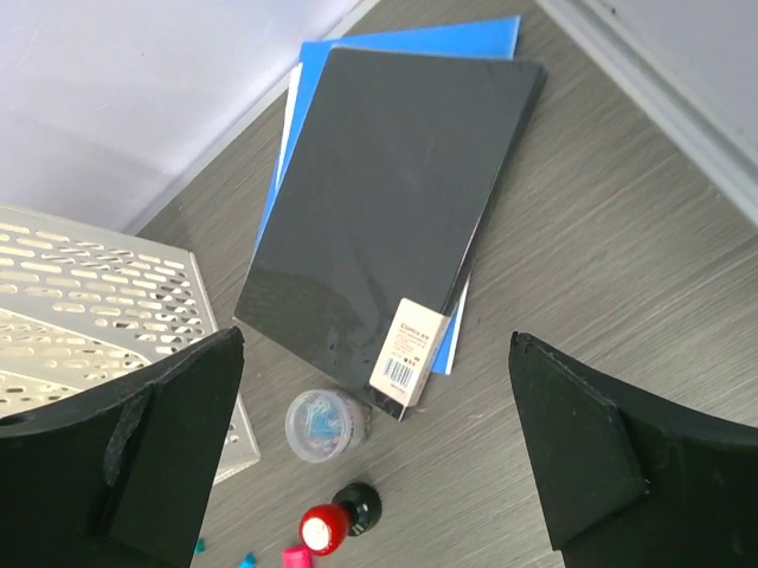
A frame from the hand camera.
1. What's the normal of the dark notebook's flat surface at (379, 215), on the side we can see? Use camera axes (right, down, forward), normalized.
[-0.54, -0.16, -0.83]
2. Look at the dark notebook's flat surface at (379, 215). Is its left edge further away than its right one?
yes
